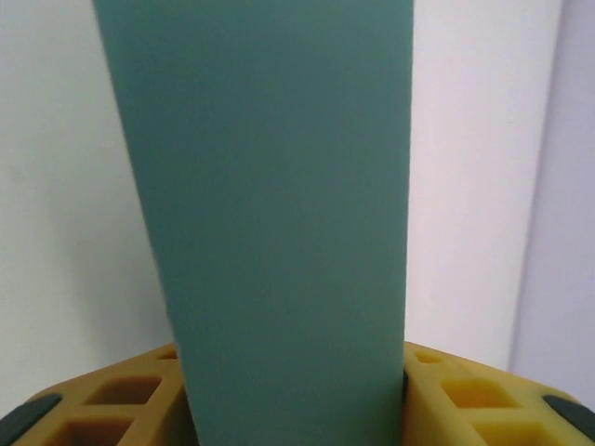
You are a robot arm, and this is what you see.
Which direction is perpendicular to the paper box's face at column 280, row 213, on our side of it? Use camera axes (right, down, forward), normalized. (0.18, 0.27, -0.94)
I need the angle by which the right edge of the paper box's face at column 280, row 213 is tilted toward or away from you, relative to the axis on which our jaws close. away from me by 11°
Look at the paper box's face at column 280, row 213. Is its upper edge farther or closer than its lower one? closer
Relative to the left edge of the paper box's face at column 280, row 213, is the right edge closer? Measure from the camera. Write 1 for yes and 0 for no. 0
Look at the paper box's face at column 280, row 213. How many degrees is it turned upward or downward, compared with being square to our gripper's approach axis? upward by 10°
